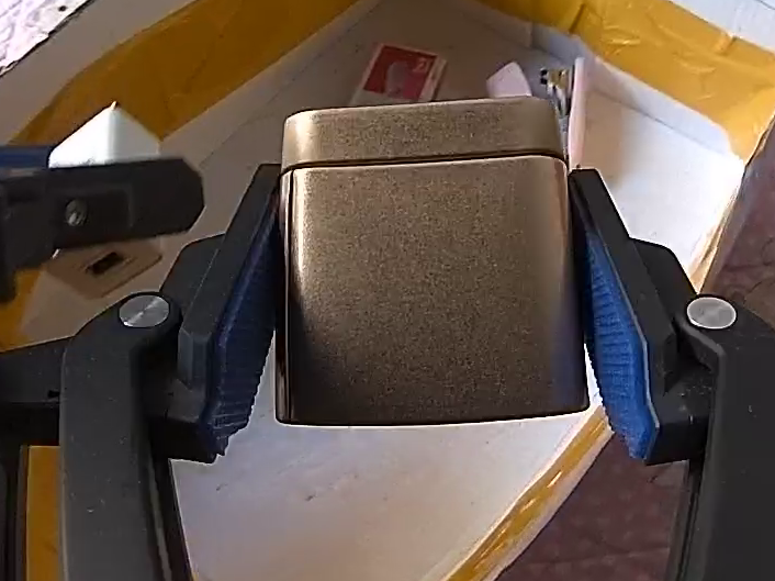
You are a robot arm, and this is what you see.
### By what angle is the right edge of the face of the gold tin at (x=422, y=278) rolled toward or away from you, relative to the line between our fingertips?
Toward me by 6 degrees

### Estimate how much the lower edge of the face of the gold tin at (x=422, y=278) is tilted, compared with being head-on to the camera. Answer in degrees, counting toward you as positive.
7

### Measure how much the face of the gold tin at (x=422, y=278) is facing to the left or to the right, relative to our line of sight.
To the left by 6 degrees

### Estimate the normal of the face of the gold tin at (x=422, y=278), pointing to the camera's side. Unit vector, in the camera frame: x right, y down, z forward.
(-0.16, -0.10, -0.98)

